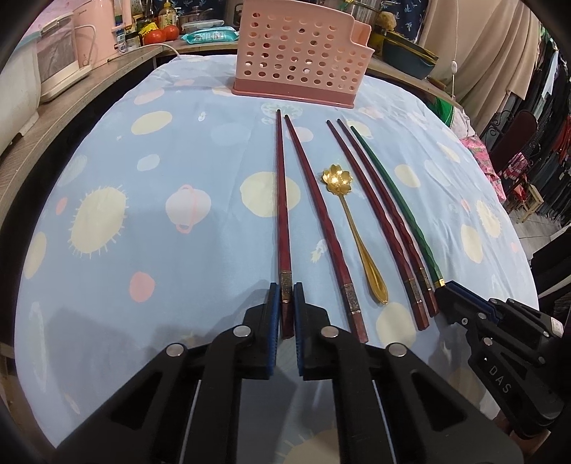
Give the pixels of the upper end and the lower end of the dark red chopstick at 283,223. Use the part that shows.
278,109 and 288,338
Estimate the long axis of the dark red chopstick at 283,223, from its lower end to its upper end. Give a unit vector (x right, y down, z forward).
[-0.04, -0.85, 0.52]
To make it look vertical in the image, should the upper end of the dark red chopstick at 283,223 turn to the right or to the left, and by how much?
turn it 3° right
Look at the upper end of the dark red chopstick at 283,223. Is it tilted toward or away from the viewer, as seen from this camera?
away
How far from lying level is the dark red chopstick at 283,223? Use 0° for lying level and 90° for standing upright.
0°
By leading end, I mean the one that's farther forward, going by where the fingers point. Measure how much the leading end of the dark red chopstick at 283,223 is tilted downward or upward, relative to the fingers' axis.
43° up
